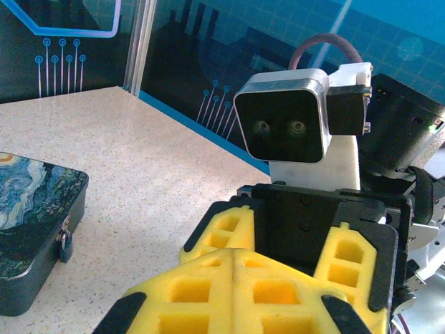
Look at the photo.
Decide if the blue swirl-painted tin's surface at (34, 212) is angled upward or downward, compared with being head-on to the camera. Up.
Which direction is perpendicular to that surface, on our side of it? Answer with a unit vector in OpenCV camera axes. x=0.32, y=-0.78, z=-0.53
